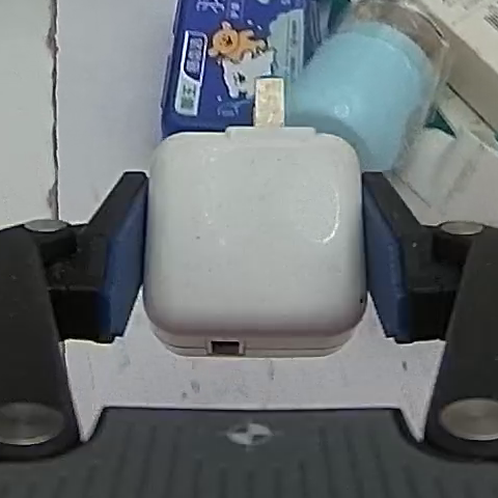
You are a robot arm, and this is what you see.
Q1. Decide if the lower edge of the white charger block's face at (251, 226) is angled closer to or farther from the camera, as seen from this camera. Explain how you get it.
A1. Normal (right, down, forward): [-0.02, -0.35, -0.94]
Result: closer to the camera

